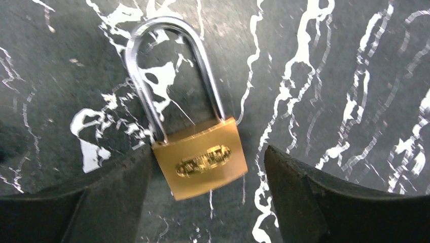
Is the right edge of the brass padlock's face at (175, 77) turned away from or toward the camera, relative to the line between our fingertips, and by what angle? 14° away.
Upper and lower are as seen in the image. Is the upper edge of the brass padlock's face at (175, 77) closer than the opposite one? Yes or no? Yes.
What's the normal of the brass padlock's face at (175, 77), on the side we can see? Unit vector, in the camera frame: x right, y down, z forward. [0.26, 0.34, -0.90]
